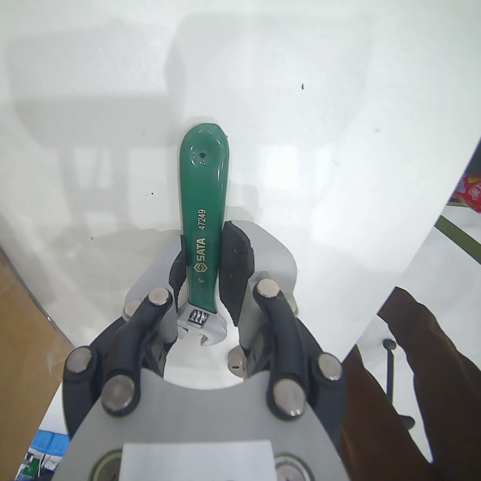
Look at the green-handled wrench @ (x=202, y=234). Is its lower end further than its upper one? yes
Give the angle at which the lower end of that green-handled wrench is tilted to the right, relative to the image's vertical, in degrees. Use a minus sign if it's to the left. -1
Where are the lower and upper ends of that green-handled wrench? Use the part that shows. (x=199, y=344) and (x=204, y=123)
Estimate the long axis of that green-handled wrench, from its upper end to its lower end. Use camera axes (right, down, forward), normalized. x=-0.11, y=0.84, z=0.53
